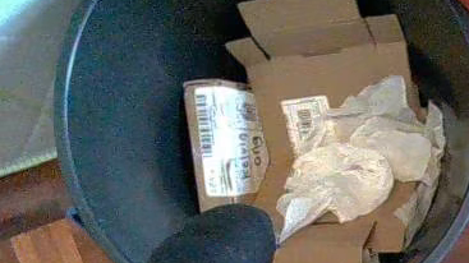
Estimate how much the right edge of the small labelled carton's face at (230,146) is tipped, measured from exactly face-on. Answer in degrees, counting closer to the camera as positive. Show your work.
Normal (right, down, forward): x=0.04, y=-0.01, z=-1.00
Result: -2

